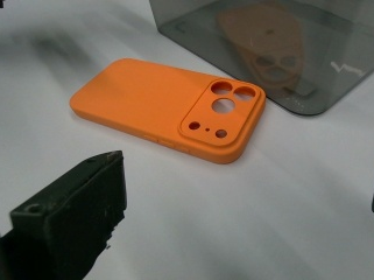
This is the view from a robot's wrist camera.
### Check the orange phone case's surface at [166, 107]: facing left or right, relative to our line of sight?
Left

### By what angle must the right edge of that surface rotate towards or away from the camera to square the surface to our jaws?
Turn it 6 deg away from the camera

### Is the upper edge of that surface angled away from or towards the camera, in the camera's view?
Away

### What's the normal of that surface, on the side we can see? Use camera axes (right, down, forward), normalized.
x=-0.20, y=-0.65, z=-0.73

